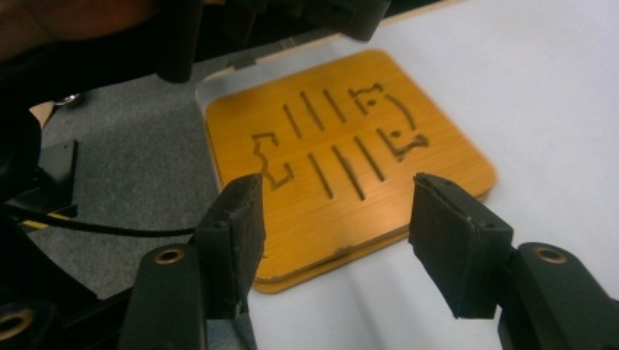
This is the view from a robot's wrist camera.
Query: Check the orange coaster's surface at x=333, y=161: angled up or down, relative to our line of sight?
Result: Up
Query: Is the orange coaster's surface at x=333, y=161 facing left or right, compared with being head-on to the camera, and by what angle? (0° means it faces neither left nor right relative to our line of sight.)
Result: 3 deg left
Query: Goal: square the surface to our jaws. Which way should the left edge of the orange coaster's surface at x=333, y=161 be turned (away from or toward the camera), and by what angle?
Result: Turn it 7 deg toward the camera
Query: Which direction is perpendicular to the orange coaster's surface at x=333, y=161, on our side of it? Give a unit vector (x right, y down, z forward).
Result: x=-0.11, y=-0.56, z=-0.82
